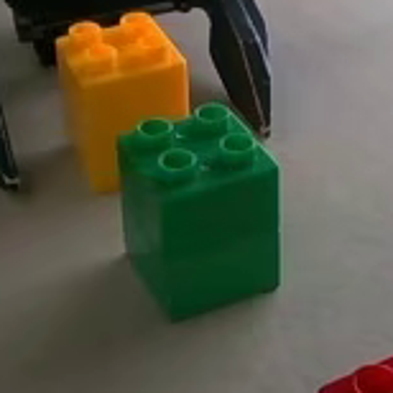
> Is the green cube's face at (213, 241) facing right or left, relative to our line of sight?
right
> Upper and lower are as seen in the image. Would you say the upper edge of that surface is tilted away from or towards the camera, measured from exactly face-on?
towards
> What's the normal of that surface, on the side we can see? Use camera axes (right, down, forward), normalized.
(0.36, 0.46, -0.82)
